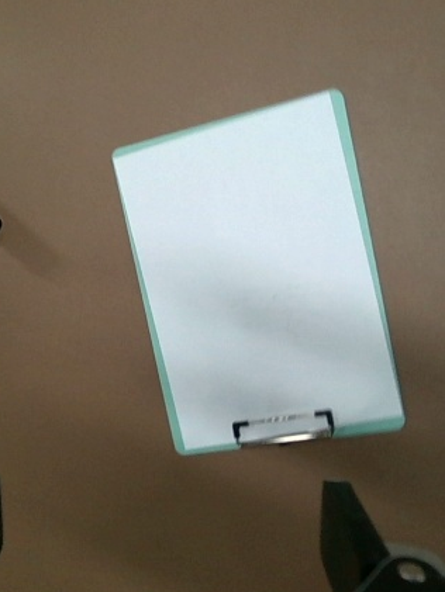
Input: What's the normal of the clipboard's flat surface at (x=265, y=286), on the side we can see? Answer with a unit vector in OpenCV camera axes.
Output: x=-0.21, y=0.10, z=-0.97
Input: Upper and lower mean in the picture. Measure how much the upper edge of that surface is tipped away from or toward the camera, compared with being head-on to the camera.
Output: Toward by 5 degrees
